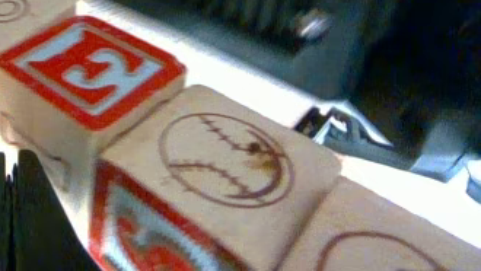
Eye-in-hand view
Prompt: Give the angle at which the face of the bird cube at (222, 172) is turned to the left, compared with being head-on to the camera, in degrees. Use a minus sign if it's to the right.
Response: -14

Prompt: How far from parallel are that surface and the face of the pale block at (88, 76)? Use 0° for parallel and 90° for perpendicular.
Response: 1°

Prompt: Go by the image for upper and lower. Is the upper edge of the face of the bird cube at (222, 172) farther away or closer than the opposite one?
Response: farther away

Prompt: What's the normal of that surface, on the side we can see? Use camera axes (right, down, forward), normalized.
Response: x=0.20, y=-0.66, z=-0.72

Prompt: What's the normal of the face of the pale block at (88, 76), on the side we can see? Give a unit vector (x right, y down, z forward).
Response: x=0.20, y=-0.64, z=-0.74

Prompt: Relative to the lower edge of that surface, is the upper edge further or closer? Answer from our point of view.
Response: further

